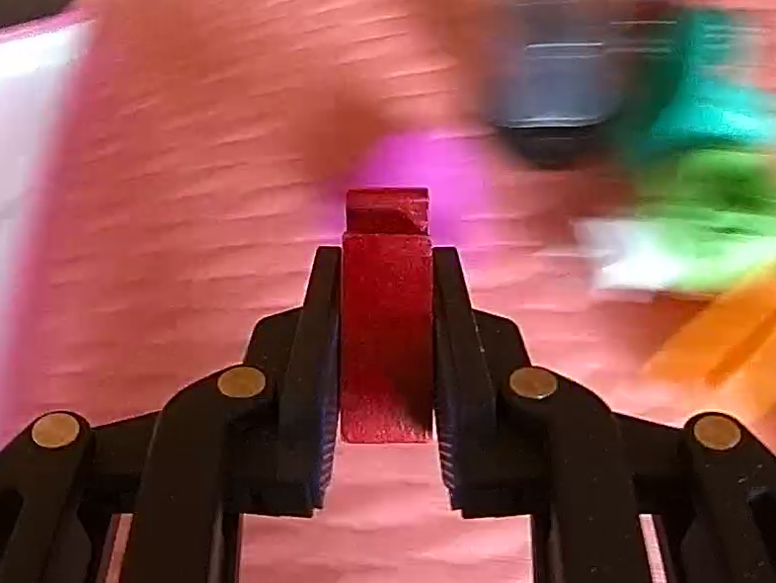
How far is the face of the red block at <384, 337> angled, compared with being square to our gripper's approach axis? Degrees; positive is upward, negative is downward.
36
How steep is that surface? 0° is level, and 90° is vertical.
22 deg
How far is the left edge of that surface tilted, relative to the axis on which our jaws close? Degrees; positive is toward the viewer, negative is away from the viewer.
2
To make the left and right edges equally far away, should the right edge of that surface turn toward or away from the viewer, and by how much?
Turn it toward the viewer by 2 deg
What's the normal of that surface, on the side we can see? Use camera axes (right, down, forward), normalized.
x=0.04, y=-0.07, z=-1.00
